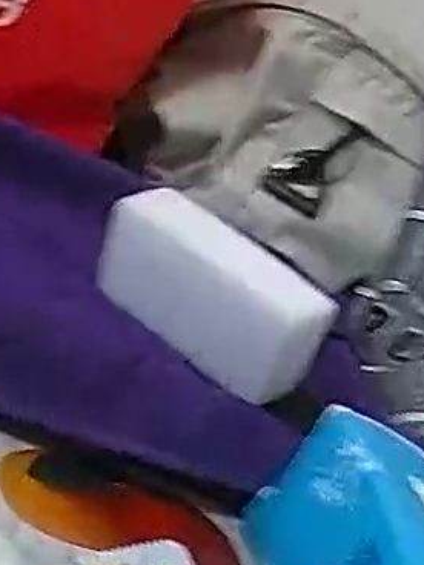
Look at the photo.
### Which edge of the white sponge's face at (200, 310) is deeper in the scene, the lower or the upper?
lower

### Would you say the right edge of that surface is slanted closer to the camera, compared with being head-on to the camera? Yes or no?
yes

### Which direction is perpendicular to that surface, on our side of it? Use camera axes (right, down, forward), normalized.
(-0.54, 0.16, -0.82)

